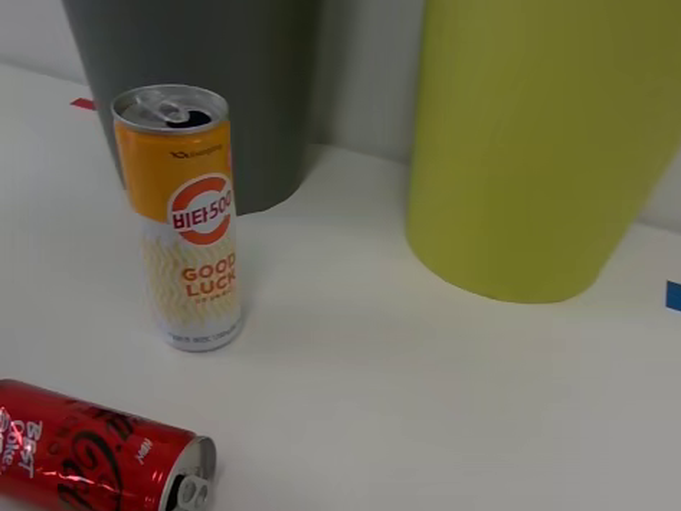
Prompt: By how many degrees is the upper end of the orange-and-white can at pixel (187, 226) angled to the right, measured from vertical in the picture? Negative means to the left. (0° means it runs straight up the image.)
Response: -10

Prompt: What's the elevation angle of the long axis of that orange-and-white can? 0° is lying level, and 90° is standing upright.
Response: 88 degrees.

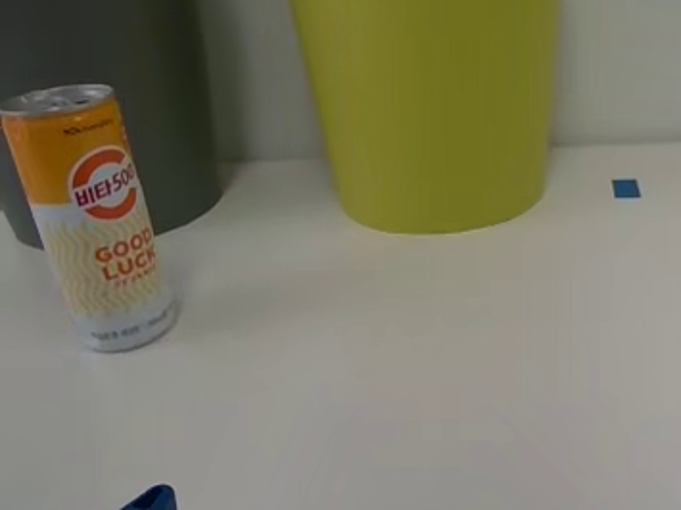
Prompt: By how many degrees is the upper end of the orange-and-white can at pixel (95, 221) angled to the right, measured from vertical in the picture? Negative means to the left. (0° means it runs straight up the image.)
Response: -18

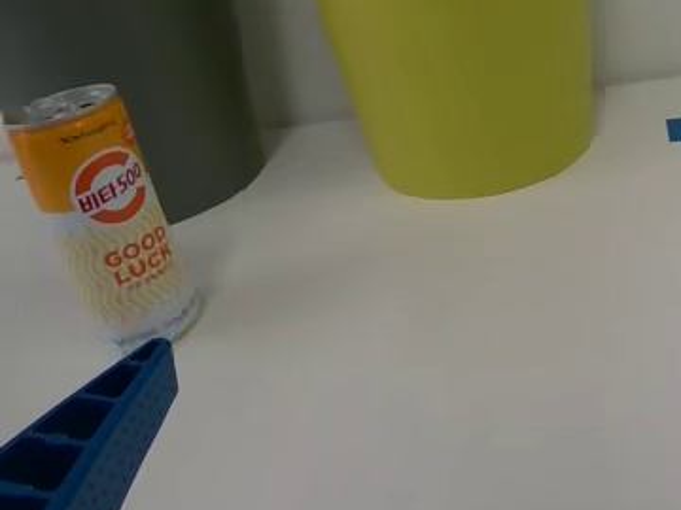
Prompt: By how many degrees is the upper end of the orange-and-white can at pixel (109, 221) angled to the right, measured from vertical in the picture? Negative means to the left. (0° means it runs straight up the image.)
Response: -23

